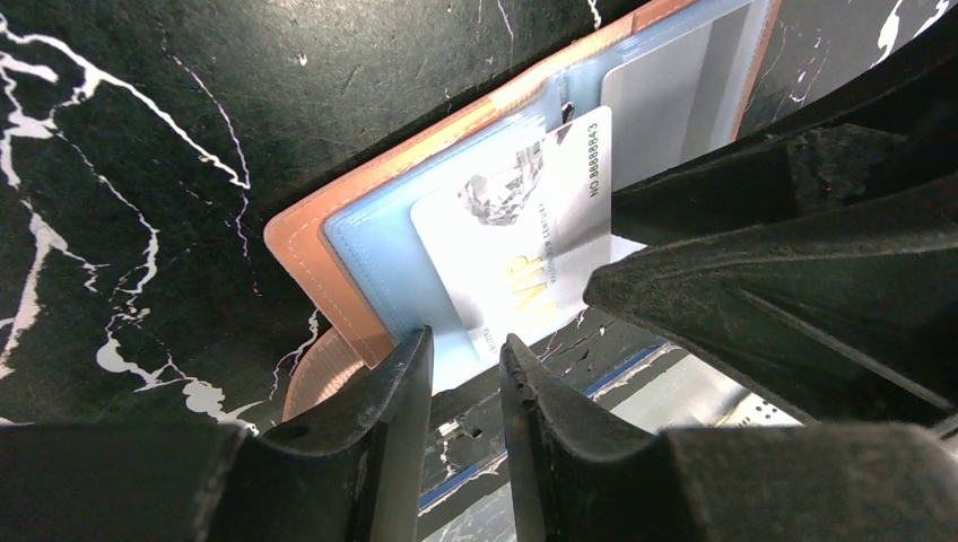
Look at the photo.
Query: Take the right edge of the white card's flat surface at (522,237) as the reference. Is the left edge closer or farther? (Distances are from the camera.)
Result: closer
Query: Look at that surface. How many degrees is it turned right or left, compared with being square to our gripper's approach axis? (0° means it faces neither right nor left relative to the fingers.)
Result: right by 25°
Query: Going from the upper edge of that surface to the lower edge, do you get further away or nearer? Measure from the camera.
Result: further away
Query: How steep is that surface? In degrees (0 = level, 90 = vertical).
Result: 9°
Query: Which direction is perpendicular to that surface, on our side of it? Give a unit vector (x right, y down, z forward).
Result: [0.43, 0.63, -0.65]
